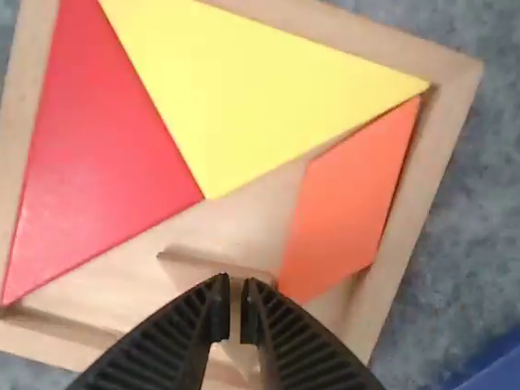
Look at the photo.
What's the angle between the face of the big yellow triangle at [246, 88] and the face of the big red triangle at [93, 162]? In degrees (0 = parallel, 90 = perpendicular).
2 deg
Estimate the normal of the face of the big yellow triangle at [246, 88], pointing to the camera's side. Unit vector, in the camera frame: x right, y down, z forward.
x=0.01, y=0.12, z=-0.99
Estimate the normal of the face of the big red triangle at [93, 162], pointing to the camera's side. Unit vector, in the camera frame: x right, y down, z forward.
x=0.02, y=0.09, z=-1.00
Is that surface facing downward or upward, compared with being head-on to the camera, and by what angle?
Down by 1 deg
